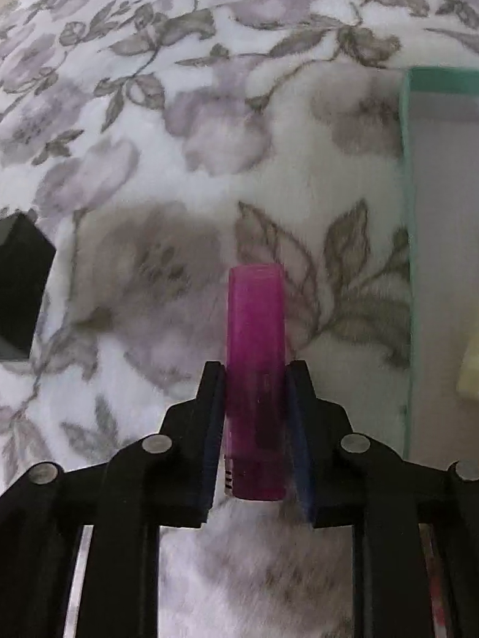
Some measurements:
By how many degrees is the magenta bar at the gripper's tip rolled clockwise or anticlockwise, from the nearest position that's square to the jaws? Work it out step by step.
Ends: upper (252, 265); lower (258, 500)
Axis, lower to upper (right, down, forward): (-0.02, -0.98, 0.19)
Fingers: (0.02, -0.37, 0.93)
Result: 2 deg anticlockwise

